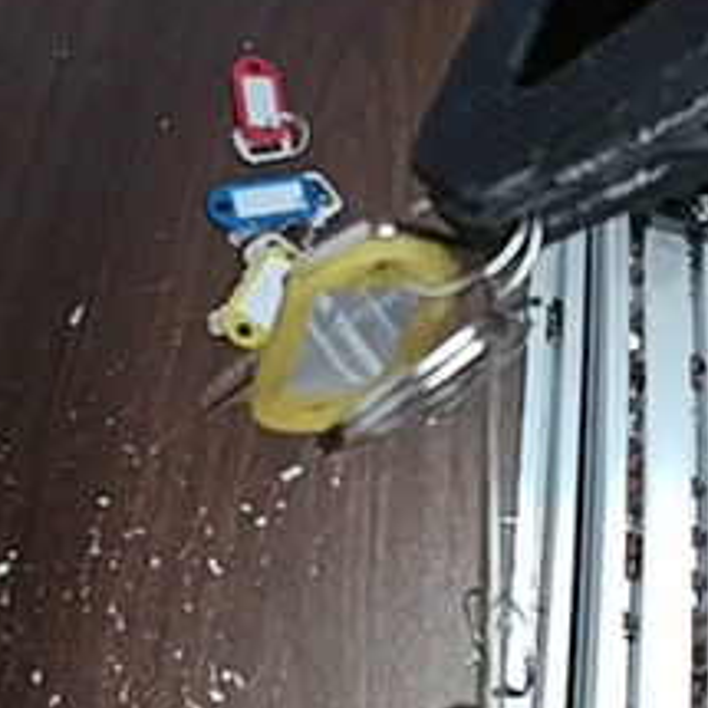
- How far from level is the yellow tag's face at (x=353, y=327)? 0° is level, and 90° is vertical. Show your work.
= Normal (right, down, forward): x=-0.33, y=-0.28, z=-0.90
Up: x=0.19, y=-0.44, z=-0.88
Result: 32°.
